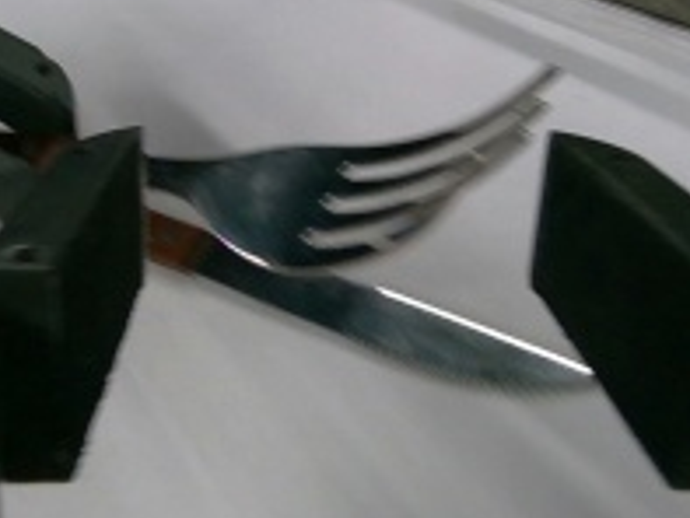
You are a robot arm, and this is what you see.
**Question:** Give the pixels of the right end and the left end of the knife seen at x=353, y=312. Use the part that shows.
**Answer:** x=590, y=394 and x=139, y=237

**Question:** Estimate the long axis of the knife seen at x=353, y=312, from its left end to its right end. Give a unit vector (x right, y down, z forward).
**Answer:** (0.86, 0.25, -0.44)

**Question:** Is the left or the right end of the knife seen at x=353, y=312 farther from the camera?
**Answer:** left

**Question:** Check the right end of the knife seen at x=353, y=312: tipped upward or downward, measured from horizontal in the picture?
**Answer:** down

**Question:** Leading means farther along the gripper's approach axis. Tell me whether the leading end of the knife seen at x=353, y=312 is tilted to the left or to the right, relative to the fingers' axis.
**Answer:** left

